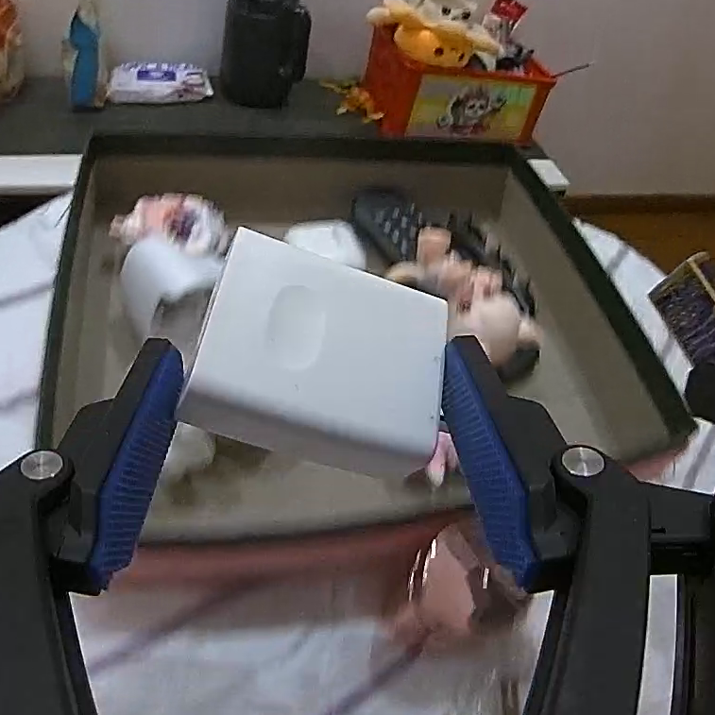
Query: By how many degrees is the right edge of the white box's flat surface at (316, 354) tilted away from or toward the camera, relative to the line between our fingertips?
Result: away by 16 degrees
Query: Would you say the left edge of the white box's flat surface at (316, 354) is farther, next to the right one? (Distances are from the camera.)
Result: no
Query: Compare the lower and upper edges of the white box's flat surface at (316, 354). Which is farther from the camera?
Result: upper
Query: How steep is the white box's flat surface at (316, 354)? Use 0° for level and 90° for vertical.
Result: 18 degrees
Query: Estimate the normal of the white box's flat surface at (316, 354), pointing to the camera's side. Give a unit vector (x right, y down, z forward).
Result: x=0.36, y=-0.32, z=-0.88
